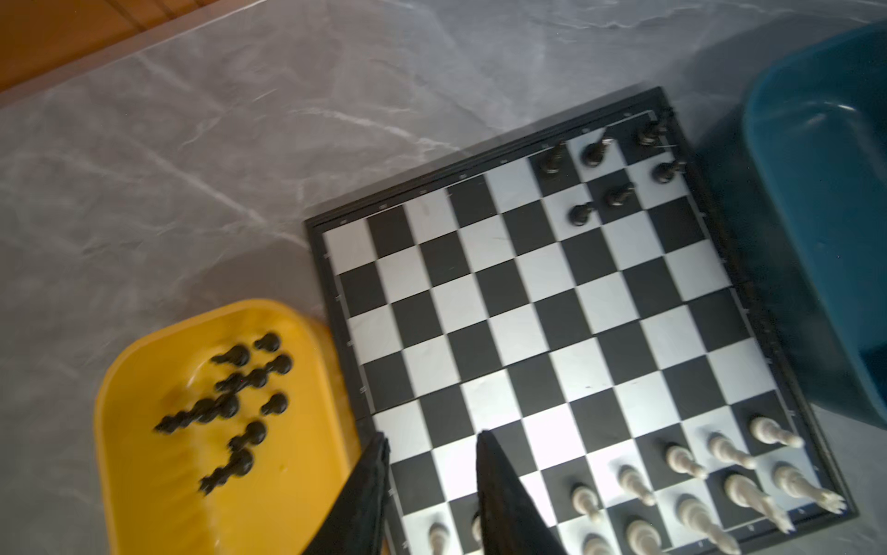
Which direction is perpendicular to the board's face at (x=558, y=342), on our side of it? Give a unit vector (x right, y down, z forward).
[-0.05, -0.12, -0.99]
